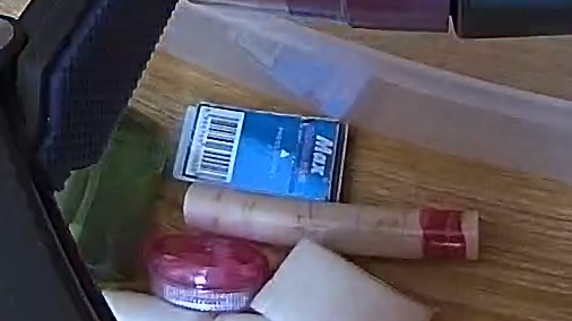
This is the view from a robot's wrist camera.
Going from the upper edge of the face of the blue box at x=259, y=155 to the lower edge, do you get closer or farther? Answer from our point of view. closer
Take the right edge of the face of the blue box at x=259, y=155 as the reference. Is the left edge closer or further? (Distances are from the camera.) further
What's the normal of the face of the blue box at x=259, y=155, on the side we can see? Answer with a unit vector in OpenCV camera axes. [-0.26, -0.27, -0.93]
